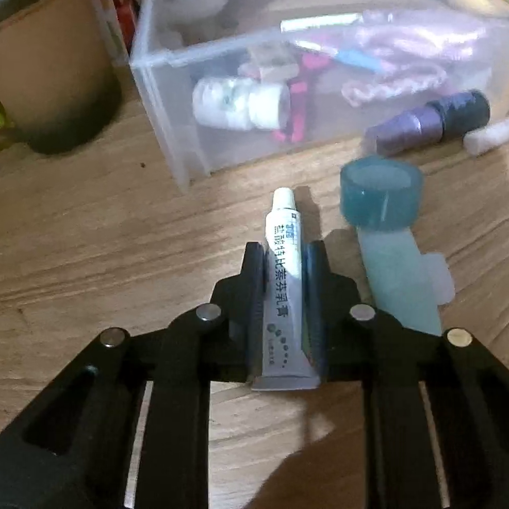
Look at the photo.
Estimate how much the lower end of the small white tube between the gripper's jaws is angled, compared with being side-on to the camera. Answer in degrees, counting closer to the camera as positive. 28
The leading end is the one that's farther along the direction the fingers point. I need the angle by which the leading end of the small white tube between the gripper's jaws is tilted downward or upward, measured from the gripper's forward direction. 29 degrees up
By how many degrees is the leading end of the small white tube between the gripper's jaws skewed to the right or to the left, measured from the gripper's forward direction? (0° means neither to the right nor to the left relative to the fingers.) 0 degrees
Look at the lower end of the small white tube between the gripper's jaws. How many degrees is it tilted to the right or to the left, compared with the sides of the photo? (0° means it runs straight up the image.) 0 degrees
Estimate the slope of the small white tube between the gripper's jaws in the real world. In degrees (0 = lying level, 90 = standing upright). 6 degrees
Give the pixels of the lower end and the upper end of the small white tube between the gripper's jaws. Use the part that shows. column 282, row 390 and column 284, row 188
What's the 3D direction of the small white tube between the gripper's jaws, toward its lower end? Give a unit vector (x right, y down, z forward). (-0.06, 0.85, -0.52)
